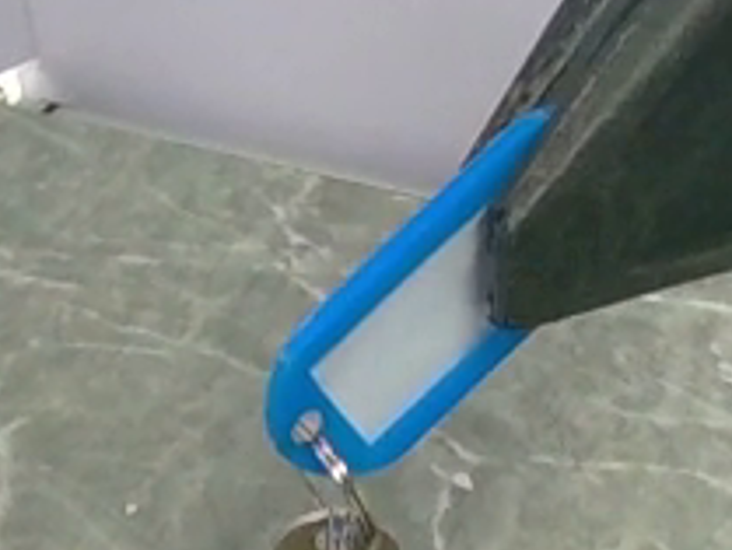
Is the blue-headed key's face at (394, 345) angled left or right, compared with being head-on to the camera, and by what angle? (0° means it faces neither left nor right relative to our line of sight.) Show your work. Normal (right, down, forward): (0.42, 0.29, -0.86)
Result: 27° right
